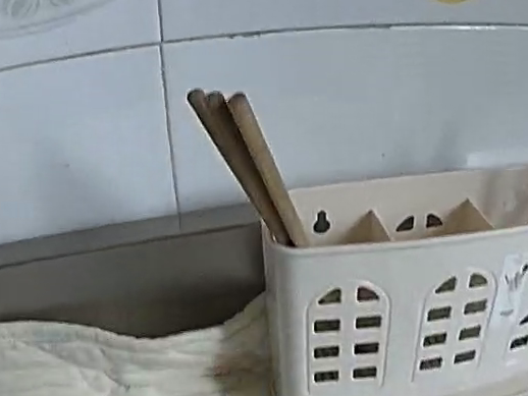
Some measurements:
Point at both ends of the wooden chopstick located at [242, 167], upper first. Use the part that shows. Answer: [198, 86] and [287, 247]
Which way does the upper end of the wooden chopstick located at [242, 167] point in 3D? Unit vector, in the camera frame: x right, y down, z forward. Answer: x=-0.35, y=-0.63, z=-0.69
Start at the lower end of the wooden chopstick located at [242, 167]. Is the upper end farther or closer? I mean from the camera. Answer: closer
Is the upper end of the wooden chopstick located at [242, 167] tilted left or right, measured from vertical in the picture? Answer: left
